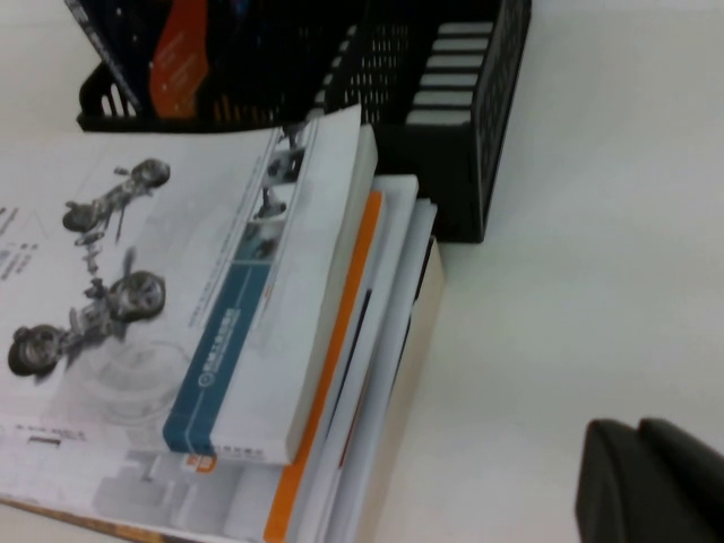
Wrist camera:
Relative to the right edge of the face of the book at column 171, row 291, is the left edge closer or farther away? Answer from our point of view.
Farther away
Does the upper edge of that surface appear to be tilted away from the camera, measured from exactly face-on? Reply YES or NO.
YES
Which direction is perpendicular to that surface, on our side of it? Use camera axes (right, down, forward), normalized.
x=-0.18, y=-0.64, z=-0.75
